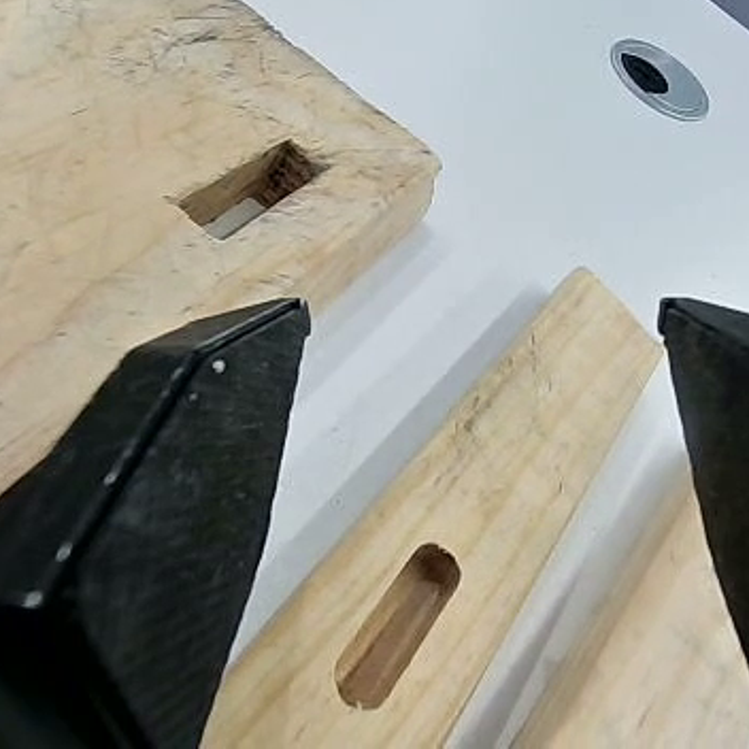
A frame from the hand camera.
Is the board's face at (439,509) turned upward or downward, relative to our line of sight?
Up.

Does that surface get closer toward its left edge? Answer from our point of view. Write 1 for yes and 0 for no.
1

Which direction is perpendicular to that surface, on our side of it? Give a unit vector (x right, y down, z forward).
(0.24, -0.44, -0.86)

